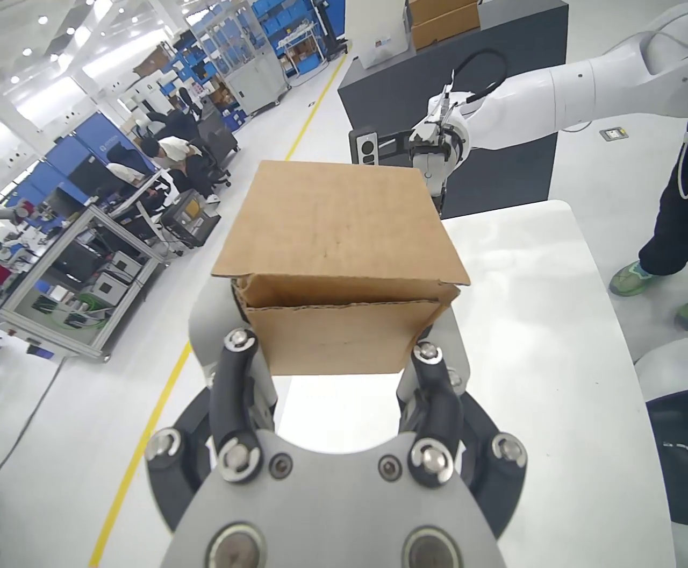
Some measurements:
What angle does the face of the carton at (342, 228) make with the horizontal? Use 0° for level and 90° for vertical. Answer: 30°
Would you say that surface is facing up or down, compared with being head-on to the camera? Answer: up
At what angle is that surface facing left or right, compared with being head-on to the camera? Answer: right by 6°
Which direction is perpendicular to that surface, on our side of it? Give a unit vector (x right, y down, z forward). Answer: [0.07, -0.62, -0.78]
